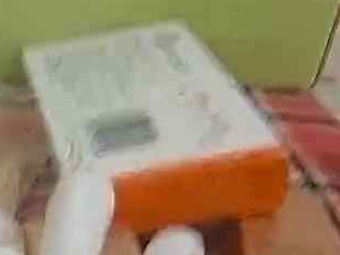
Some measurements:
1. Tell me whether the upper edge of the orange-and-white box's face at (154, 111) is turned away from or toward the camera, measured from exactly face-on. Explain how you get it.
Normal (right, down, forward): (-0.06, -0.87, -0.49)
Result: Away
